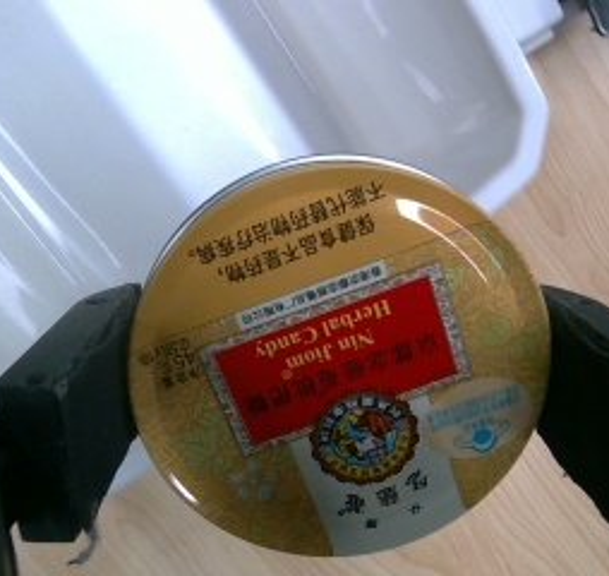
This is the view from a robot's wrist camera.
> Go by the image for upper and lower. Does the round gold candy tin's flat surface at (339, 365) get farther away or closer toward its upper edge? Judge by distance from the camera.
Closer
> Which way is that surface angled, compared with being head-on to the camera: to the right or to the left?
To the right
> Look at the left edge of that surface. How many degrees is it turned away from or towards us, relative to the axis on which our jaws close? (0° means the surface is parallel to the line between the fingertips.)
2° towards us
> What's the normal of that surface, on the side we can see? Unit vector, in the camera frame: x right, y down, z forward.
[0.08, 0.25, -0.97]
